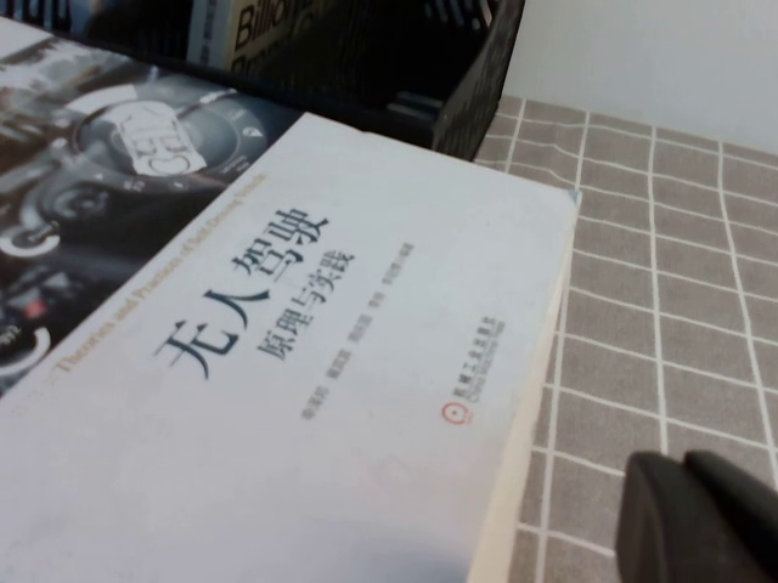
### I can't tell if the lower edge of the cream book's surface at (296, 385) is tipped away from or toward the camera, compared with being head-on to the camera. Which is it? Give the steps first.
Normal (right, down, forward): x=0.13, y=-0.76, z=-0.64
Result: Toward the camera.

